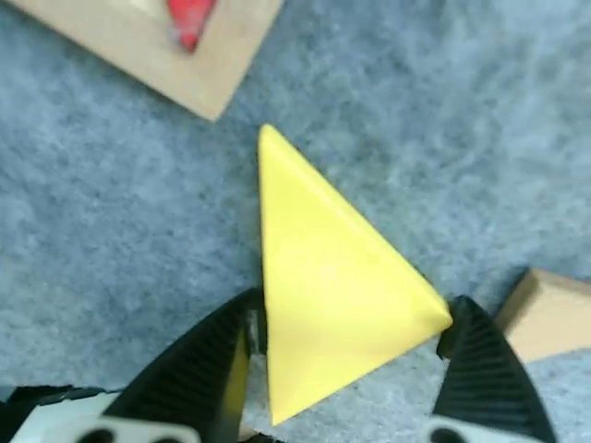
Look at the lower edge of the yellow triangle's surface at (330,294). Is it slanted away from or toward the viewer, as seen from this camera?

Away.

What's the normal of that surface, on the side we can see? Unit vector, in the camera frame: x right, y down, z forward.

x=-0.09, y=0.46, z=-0.88

